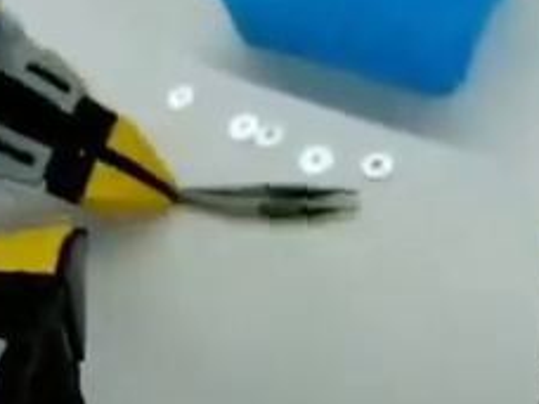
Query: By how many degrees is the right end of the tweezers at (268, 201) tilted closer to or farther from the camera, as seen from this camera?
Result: 20 degrees closer
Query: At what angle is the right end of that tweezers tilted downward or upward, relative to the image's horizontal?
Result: 1 degree down
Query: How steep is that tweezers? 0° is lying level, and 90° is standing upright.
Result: 2 degrees
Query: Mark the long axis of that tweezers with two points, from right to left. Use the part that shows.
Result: (358, 201) and (178, 197)
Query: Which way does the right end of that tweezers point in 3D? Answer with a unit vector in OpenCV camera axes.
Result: x=0.94, y=0.01, z=-0.33
